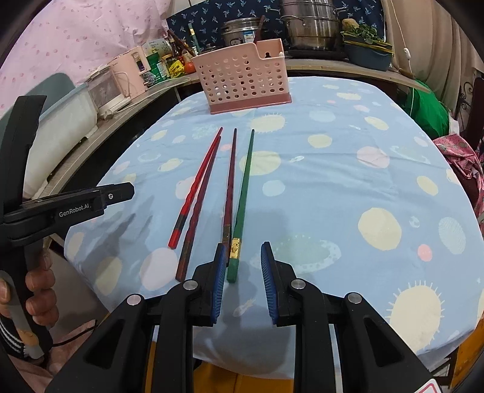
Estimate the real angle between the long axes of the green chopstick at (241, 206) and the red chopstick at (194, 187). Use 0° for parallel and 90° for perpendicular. 2°
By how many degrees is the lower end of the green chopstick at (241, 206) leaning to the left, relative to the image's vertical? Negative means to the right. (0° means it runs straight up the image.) 9
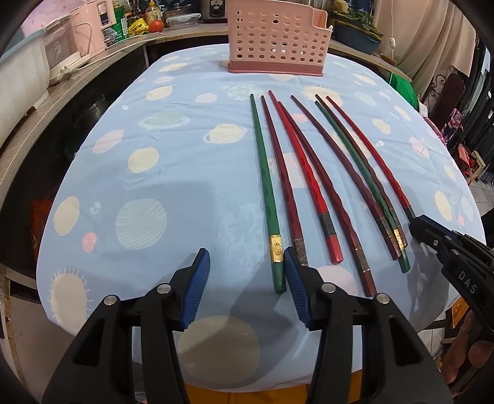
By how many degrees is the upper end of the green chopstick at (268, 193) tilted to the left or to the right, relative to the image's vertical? To the left by 8°
